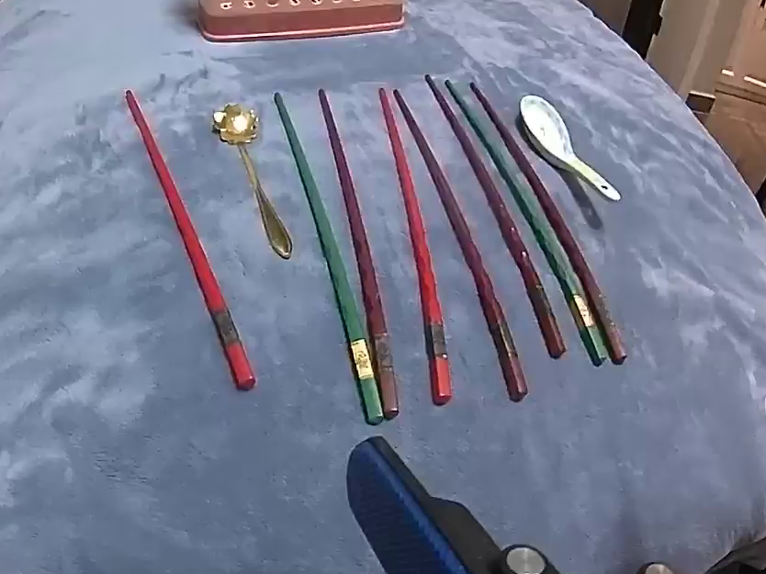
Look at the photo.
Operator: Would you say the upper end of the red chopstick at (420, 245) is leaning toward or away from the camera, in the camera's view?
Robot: away
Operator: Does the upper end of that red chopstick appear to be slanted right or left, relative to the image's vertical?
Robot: left
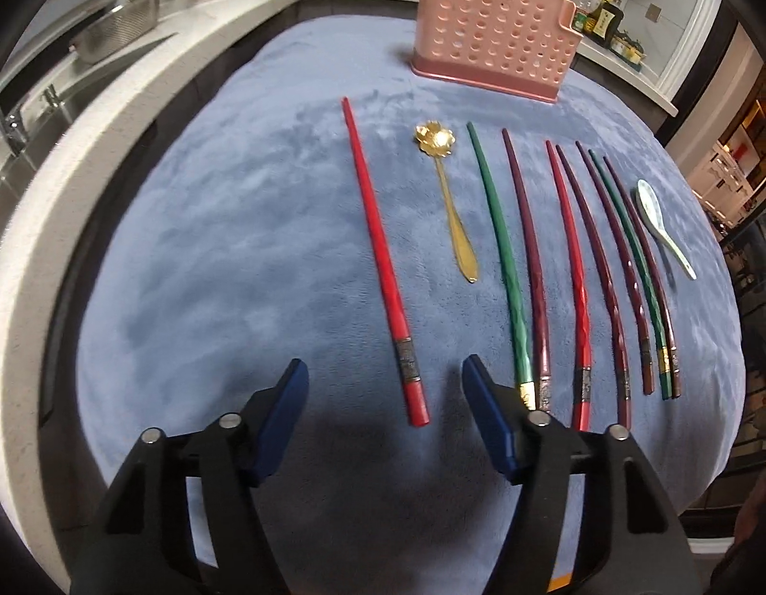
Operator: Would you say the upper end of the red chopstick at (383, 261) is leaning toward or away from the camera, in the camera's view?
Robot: away
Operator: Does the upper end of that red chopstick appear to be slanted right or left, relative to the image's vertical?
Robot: left
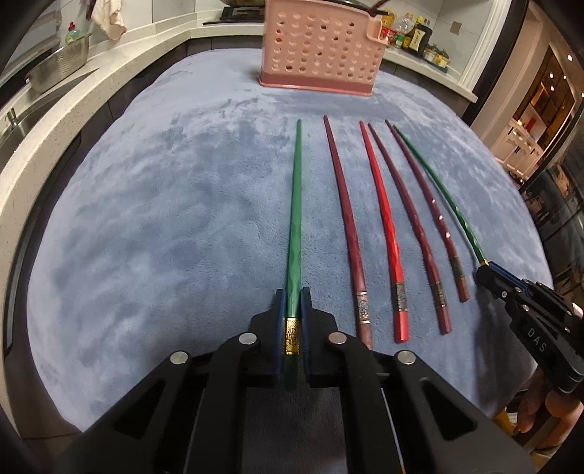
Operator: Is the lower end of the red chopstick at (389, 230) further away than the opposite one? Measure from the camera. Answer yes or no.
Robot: no
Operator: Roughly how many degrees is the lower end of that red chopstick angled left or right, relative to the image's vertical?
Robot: 11° right
